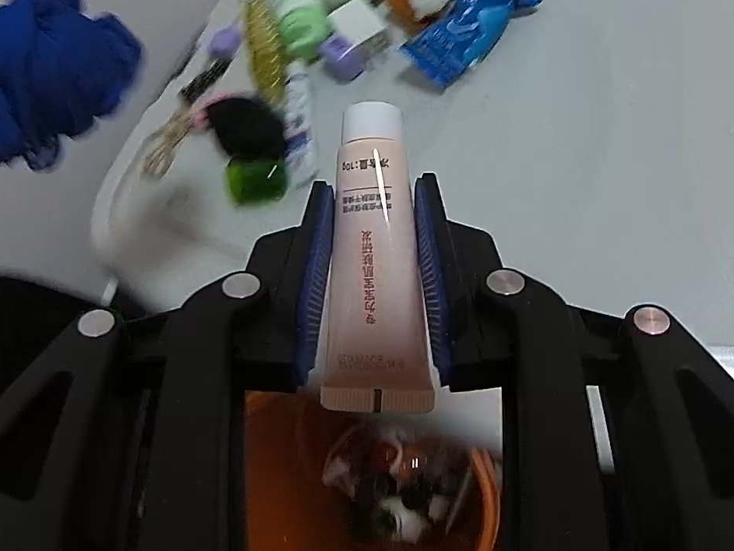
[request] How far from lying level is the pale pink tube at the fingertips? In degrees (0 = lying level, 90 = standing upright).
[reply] 5 deg
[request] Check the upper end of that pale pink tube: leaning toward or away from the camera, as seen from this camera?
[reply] away
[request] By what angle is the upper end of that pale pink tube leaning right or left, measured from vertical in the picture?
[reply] left by 2 deg
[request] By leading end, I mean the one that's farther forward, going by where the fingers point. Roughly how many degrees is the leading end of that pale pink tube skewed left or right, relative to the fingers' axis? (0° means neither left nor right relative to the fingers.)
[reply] left by 1 deg
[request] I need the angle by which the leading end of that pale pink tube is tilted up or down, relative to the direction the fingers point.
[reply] up by 28 deg
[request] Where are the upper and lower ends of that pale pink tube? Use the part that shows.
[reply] <371, 101> and <380, 413>
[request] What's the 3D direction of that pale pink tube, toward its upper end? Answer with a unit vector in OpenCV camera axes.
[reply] [-0.02, -0.92, 0.38]
